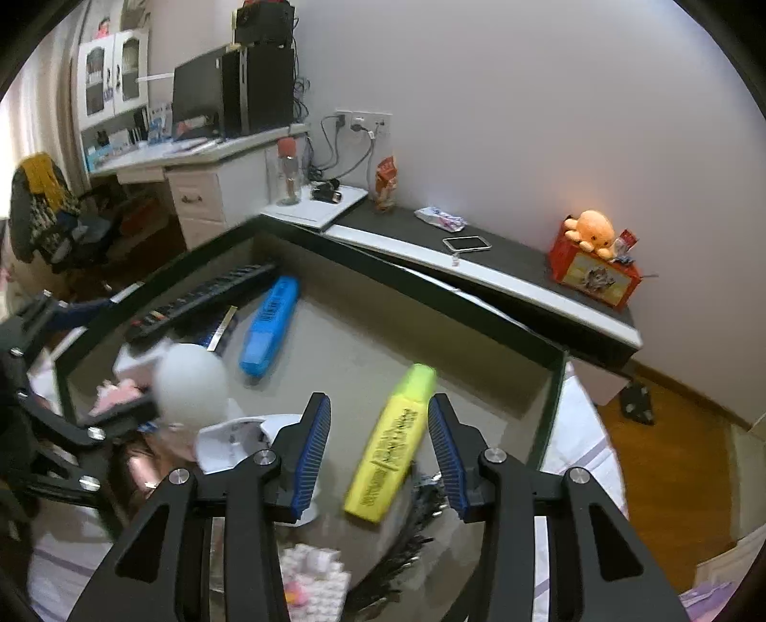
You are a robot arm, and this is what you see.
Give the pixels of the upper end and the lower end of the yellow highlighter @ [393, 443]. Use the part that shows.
[423, 364] and [360, 519]
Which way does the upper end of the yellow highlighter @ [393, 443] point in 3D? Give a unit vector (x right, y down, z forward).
x=0.36, y=-0.67, z=0.65
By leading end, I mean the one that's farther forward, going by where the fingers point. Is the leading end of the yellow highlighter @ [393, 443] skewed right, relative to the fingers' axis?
yes
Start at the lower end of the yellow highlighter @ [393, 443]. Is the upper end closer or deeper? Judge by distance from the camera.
deeper
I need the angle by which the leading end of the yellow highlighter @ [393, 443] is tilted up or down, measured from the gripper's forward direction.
35 degrees up
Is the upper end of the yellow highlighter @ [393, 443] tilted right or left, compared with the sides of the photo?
right
